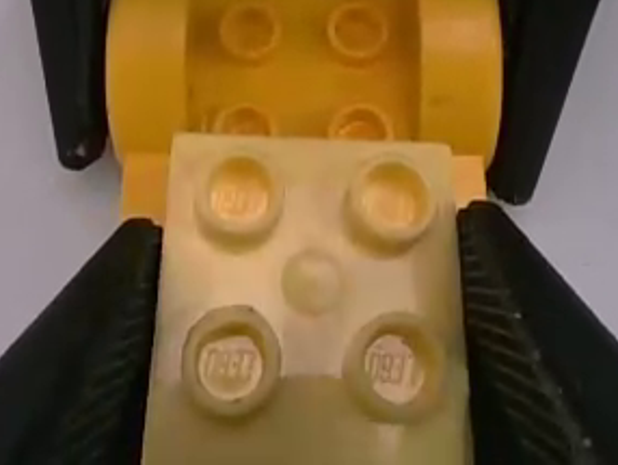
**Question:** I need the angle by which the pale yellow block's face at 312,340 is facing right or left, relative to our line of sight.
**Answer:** Right by 2°

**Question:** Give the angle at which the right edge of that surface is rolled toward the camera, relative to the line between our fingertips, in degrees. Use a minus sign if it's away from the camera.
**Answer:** -2

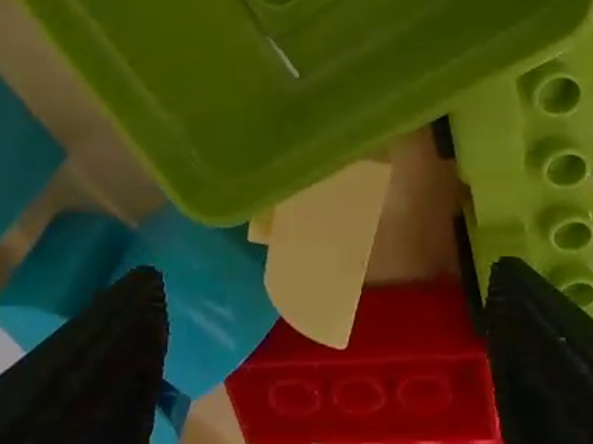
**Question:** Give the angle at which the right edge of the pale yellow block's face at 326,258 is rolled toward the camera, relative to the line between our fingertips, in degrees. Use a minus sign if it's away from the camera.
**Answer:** 3

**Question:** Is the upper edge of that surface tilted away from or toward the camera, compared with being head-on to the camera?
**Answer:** Toward

